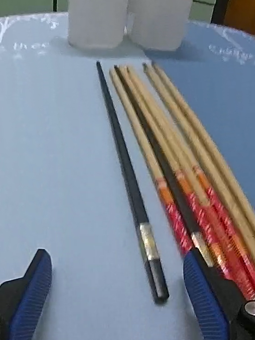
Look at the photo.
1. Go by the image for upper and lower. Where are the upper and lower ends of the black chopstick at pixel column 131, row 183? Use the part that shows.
column 97, row 62 and column 163, row 304
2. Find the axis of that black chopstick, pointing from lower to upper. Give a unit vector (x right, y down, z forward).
x=-0.20, y=-0.72, z=0.67
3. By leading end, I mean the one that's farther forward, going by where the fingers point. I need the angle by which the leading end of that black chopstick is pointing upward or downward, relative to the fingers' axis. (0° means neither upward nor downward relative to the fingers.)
33 deg upward
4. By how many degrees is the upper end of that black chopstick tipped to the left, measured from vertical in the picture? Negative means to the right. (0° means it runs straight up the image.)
15
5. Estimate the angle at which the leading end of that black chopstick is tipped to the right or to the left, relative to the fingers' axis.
12 deg to the left
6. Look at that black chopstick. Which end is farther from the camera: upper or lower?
the upper end
